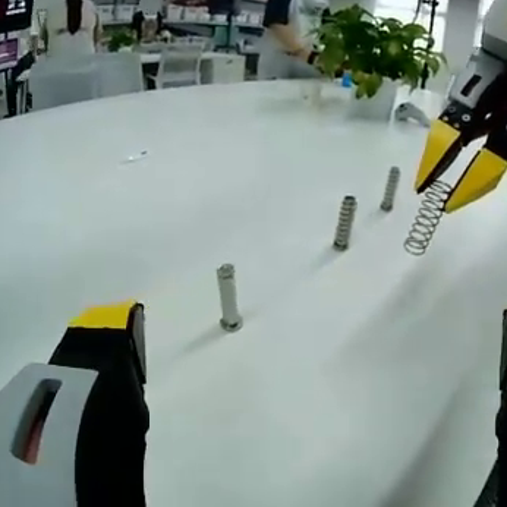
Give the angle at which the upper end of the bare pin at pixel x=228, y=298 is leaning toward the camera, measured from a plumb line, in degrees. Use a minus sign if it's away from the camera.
2
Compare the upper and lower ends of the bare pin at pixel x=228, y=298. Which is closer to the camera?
Upper
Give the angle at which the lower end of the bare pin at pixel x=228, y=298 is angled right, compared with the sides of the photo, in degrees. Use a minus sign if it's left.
7
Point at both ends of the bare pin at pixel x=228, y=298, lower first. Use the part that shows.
x=233, y=331 and x=224, y=264
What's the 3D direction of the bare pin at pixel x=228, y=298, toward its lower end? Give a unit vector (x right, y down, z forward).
(0.00, 0.75, 0.66)
